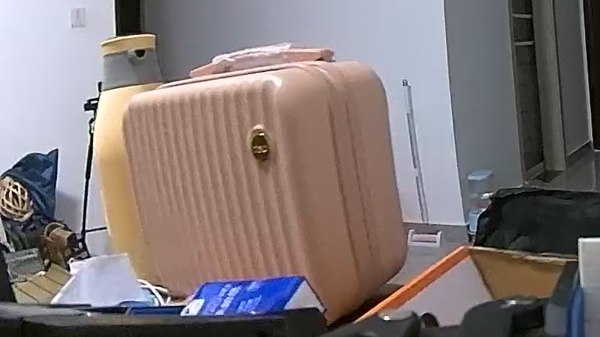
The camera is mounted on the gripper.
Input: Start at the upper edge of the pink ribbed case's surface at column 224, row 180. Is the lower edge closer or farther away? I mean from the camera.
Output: farther away
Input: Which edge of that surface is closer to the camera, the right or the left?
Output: the right edge
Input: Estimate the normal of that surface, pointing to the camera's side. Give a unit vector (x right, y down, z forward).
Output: [-0.66, 0.23, -0.72]
